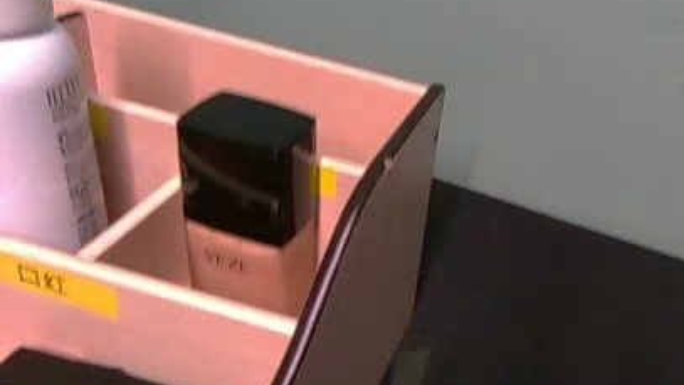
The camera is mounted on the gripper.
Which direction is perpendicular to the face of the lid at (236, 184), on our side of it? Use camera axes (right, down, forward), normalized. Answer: (-0.39, 0.52, -0.76)
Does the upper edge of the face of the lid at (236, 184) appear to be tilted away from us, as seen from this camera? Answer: No
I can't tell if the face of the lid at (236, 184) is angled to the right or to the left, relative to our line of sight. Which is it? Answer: Left
